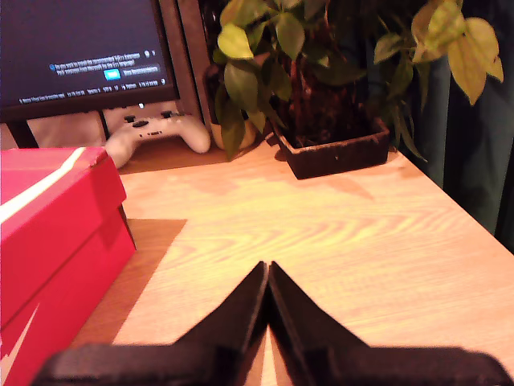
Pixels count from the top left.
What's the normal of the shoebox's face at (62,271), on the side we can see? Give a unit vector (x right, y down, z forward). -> x=0.98, y=0.08, z=-0.20
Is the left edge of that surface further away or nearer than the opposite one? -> Nearer
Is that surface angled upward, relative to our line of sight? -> No
